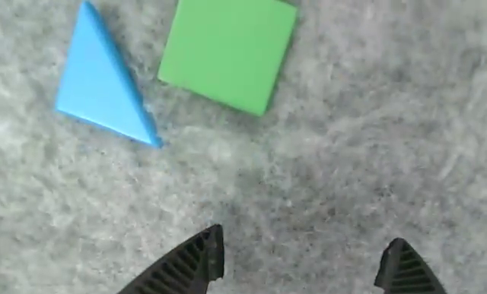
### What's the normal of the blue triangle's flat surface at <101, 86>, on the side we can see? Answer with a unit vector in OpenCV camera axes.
x=0.04, y=0.09, z=-1.00

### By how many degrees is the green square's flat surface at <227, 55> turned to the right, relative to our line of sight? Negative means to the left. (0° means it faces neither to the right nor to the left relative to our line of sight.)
1

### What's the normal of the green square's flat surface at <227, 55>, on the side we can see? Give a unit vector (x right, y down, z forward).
x=0.05, y=0.10, z=-0.99

